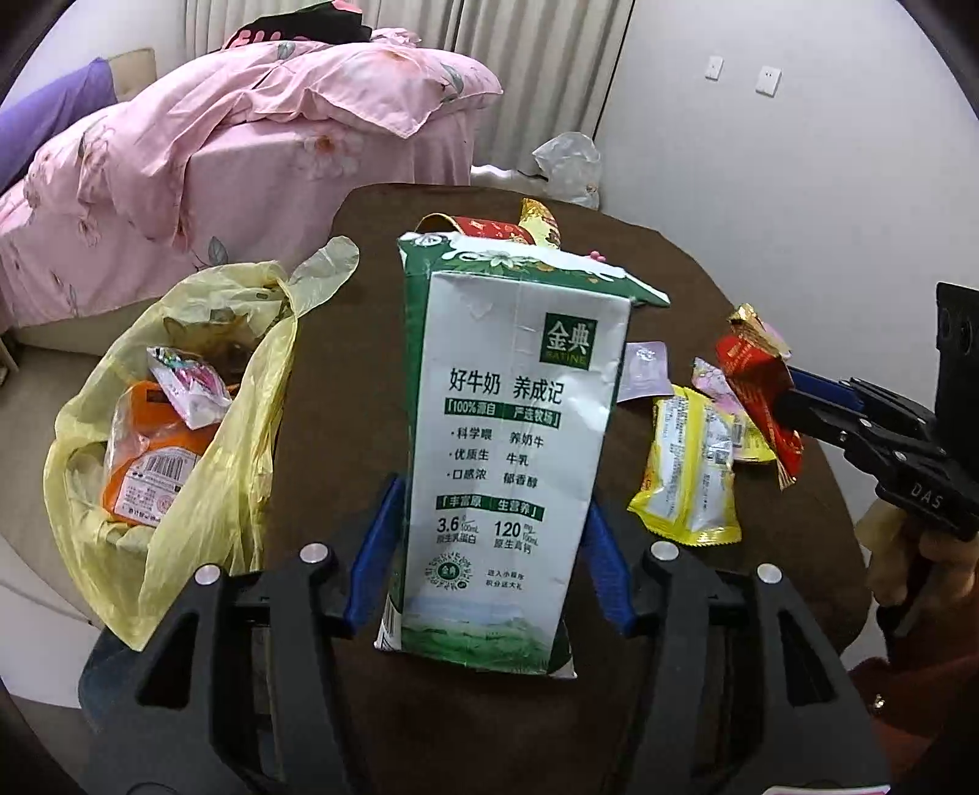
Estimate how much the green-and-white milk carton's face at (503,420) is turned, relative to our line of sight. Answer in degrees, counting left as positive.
2
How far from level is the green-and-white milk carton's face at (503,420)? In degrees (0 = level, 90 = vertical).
47°.
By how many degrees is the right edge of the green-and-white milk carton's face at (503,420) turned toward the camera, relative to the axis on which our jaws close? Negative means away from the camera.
6
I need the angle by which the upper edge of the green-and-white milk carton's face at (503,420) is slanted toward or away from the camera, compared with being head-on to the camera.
Toward by 9°.
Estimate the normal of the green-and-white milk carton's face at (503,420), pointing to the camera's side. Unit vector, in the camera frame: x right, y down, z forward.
(-0.08, 0.10, -0.99)
